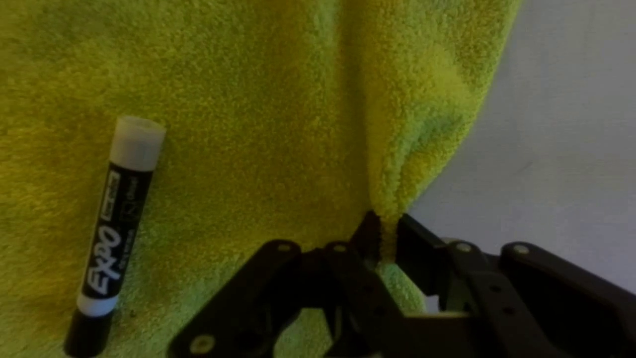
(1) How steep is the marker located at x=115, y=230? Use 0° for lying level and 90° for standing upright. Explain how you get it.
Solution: Ends: upper x=144, y=118; lower x=82, y=357
Axis, lower to upper (right, down, forward): (0.37, -0.89, -0.27)
Up: (0.03, 0.28, -0.96)
Result: 2 deg
